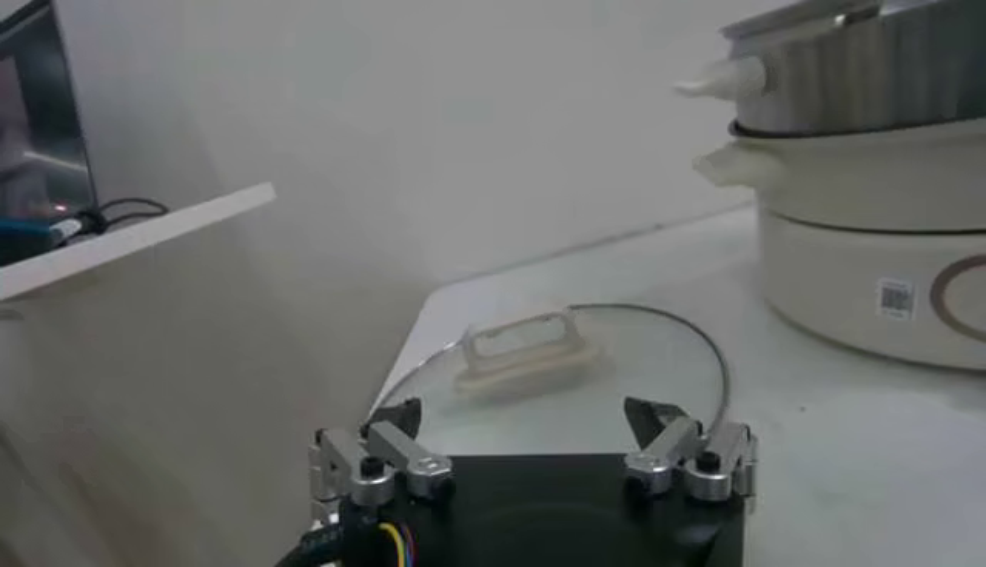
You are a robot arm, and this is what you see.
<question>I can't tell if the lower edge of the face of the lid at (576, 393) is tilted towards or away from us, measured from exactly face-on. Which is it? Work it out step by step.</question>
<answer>Normal (right, down, forward): x=-0.29, y=-0.90, z=-0.33
Result: towards us</answer>
